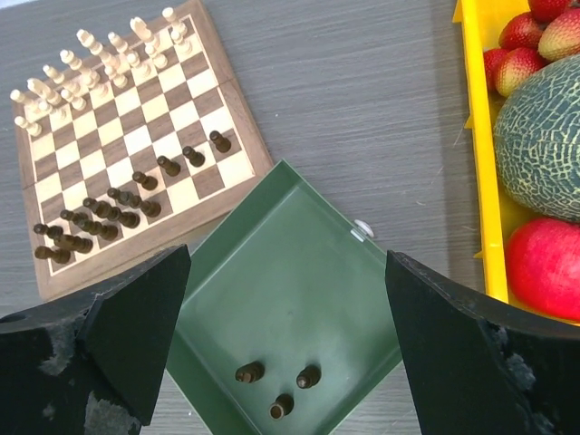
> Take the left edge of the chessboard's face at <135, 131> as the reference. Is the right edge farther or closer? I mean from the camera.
Closer
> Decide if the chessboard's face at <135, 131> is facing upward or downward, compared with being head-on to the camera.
Up
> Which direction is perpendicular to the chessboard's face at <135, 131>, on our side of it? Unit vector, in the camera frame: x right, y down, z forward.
(-0.23, -0.25, -0.94)
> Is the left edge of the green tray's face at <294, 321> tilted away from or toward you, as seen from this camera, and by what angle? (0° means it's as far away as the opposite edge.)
12° away
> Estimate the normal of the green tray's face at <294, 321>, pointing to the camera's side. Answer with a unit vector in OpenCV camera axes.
(-0.22, -0.27, -0.94)
